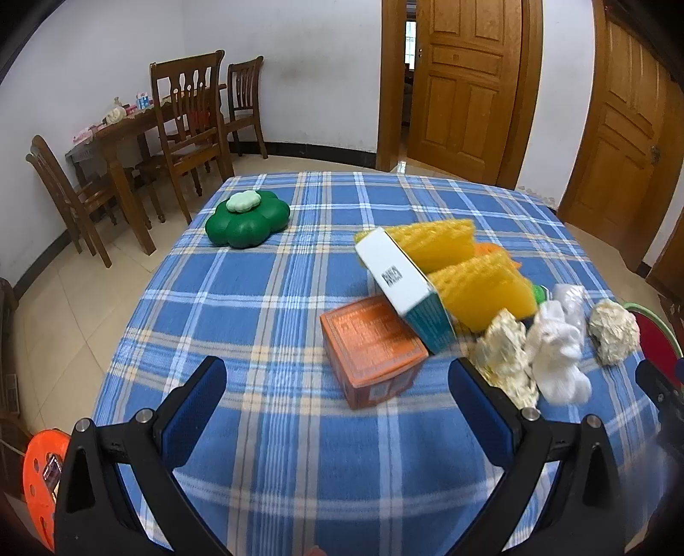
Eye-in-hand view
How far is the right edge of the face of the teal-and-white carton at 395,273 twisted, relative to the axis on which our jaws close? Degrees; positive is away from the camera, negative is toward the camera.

-32

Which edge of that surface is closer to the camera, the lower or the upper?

The lower edge.

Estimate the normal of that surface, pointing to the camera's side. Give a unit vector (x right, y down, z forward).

(-0.52, -0.45, -0.73)

